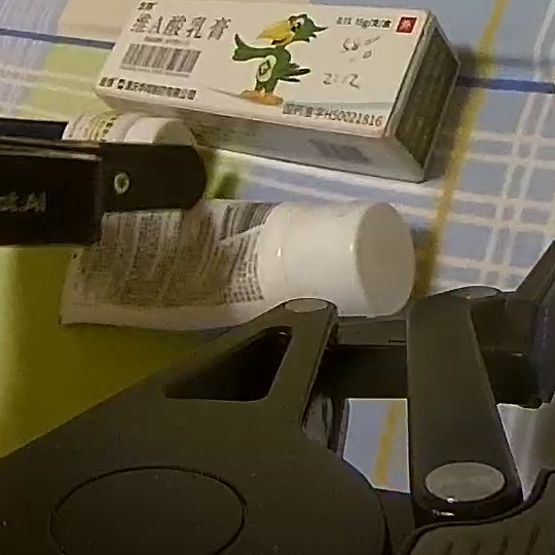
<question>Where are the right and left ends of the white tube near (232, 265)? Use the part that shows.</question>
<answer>(414, 242) and (54, 283)</answer>
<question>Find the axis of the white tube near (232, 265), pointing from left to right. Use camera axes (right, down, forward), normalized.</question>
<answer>[0.69, -0.09, -0.72]</answer>
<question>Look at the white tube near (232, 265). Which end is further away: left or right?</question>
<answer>the left end</answer>
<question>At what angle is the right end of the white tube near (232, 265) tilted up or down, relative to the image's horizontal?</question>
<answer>up by 6°</answer>
